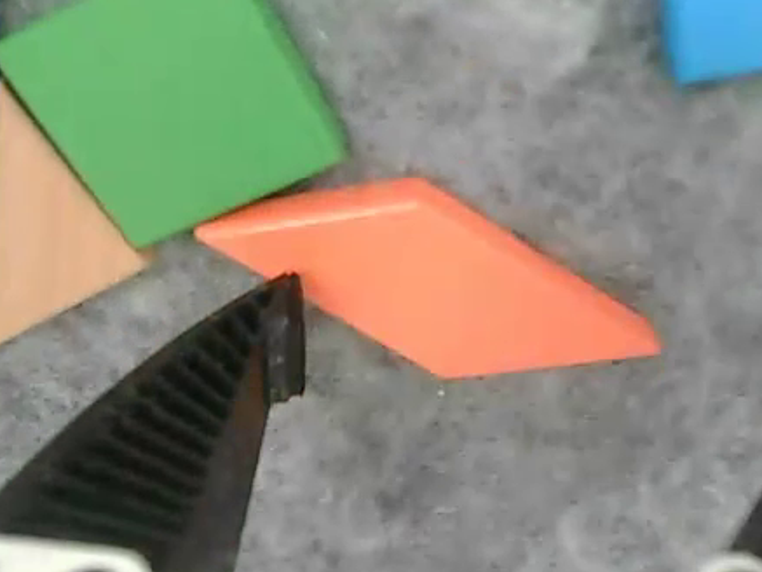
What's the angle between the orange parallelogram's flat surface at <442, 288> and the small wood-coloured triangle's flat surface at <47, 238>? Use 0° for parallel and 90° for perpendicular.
2 deg
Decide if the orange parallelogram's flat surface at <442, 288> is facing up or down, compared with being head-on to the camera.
down
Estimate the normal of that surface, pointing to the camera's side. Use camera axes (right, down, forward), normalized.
[-0.01, 0.60, -0.80]
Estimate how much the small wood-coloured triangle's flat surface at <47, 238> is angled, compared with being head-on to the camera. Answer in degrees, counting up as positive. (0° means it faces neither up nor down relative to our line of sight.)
-33
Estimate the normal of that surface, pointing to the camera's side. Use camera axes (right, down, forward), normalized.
[0.00, 0.56, -0.83]
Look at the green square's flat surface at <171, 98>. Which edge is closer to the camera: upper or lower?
upper
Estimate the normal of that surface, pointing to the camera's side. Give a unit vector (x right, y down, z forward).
[0.08, 0.57, -0.82]
